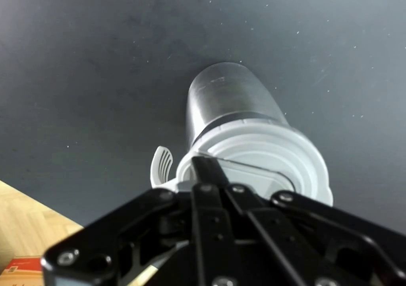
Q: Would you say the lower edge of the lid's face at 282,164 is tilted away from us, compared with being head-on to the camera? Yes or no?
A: Yes.
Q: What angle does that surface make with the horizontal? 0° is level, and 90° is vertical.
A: 12°.
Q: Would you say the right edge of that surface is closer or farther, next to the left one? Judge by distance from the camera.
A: Farther.
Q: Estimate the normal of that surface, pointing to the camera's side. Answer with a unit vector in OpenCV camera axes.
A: x=0.10, y=0.22, z=-0.97
